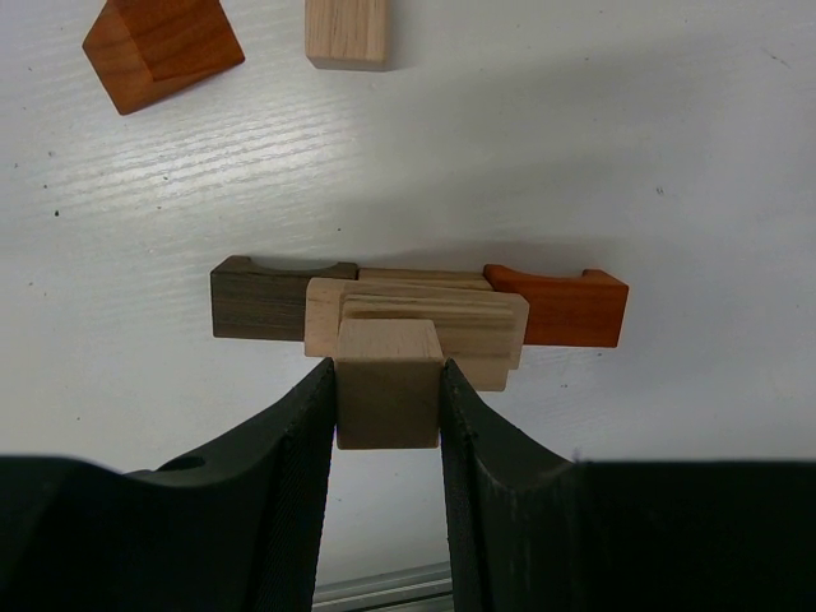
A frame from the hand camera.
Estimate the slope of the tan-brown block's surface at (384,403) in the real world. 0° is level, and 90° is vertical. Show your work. Normal (right, down, forward): [0.04, 0.32, -0.95]
Up: [0.06, 0.31, -0.95]
Result: 1 degree.
